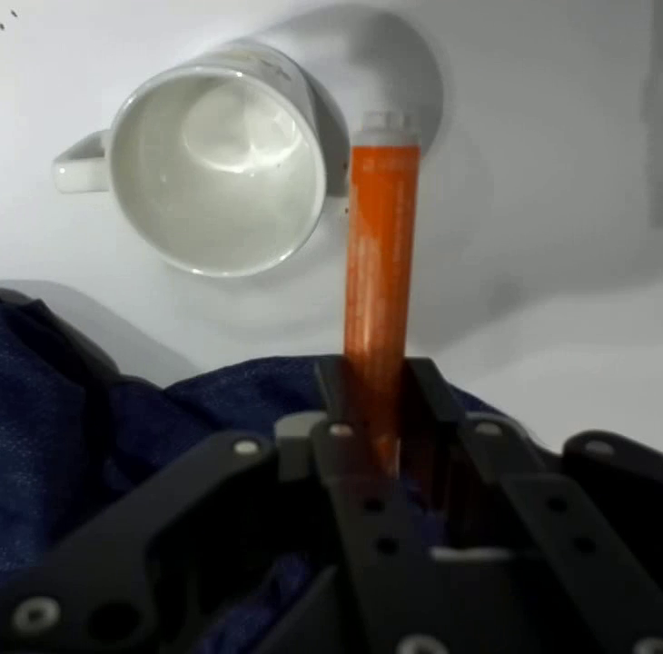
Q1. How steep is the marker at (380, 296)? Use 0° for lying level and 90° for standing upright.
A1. 20°

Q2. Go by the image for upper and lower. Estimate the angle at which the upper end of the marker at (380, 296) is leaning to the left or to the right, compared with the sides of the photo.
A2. 3° to the right

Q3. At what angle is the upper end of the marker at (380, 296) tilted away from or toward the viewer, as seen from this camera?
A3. 13° toward the viewer

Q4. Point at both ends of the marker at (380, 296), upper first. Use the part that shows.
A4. (388, 111) and (372, 474)

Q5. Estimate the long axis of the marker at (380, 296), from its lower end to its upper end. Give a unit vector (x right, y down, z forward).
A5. [0.02, -0.96, -0.26]

